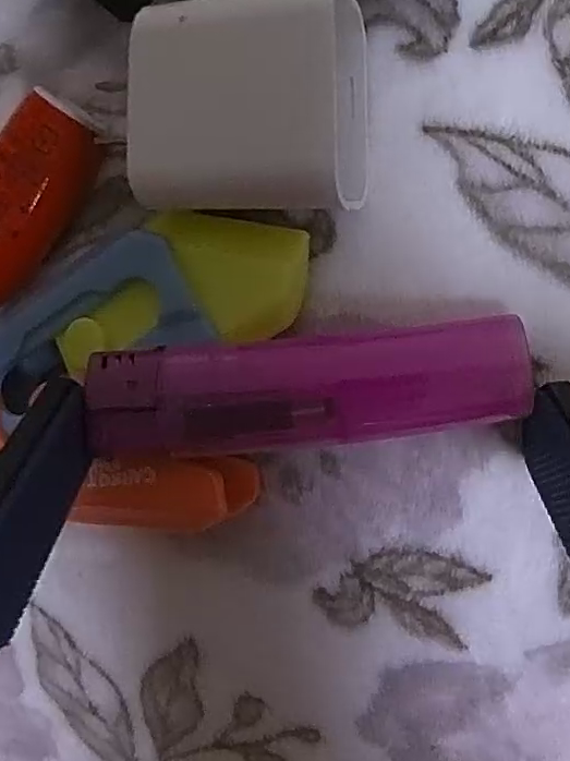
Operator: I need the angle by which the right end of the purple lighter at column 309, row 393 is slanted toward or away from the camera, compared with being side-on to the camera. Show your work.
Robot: Ends: right column 531, row 362; left column 85, row 409
Axis, left to right (right, down, forward): [0.99, -0.10, -0.04]
Result: toward by 1 deg
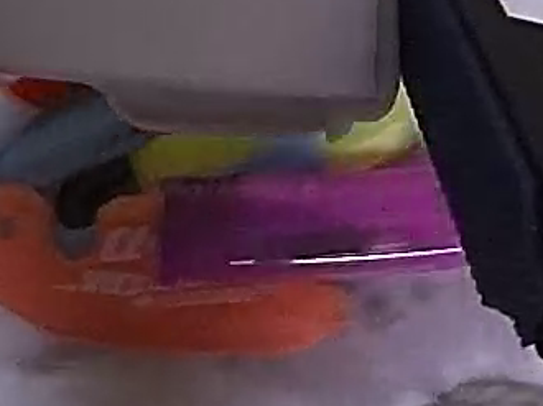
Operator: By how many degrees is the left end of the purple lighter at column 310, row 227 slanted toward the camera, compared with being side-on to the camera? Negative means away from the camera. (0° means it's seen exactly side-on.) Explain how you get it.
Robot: Ends: left column 158, row 231; right column 461, row 214
Axis, right to left (right, down, forward): [-1.00, 0.03, -0.05]
Result: 5
